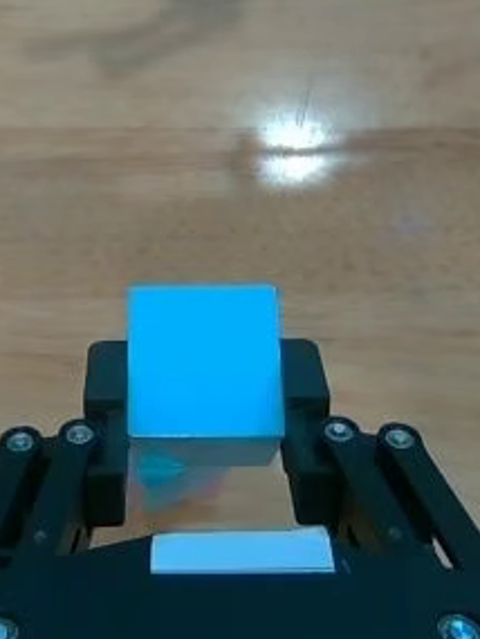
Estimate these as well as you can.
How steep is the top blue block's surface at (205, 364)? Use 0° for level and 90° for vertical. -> 4°
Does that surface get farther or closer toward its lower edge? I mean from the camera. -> Closer
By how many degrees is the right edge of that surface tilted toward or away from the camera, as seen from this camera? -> Away from the camera by 1°
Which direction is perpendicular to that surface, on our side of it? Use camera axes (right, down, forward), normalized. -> [0.06, -0.42, -0.91]
